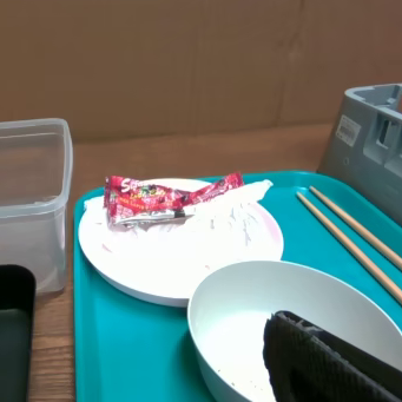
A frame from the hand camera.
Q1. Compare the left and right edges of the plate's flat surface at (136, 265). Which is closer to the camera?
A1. Left.

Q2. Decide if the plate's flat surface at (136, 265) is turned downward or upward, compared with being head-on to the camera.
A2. Up.

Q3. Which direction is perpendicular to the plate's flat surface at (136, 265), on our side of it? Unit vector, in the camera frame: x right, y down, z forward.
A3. (0.24, -0.87, -0.43)

